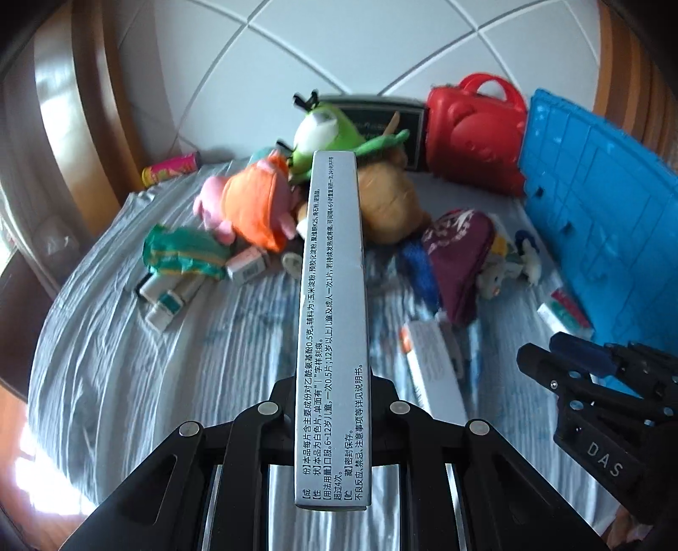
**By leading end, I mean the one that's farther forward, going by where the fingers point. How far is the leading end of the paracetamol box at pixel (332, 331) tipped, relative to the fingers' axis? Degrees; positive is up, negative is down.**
51

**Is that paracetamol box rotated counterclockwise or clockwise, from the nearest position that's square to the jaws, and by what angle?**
0°

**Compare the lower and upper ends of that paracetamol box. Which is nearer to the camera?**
the lower end

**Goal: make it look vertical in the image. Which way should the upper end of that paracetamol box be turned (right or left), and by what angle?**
0°

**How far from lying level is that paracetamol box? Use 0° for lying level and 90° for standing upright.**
16°

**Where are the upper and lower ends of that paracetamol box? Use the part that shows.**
(332, 151) and (333, 510)

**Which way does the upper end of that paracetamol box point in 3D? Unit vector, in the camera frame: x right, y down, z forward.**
x=-0.01, y=-0.89, z=0.45

